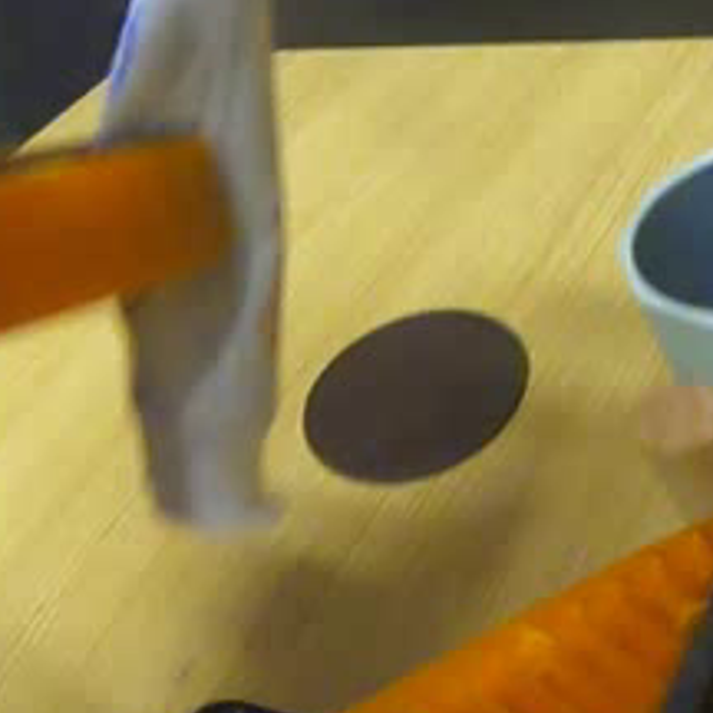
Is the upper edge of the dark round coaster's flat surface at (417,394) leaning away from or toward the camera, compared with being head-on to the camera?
Away
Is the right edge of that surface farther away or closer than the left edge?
Closer
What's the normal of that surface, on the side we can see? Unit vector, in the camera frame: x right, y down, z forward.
[-0.47, -0.66, -0.59]
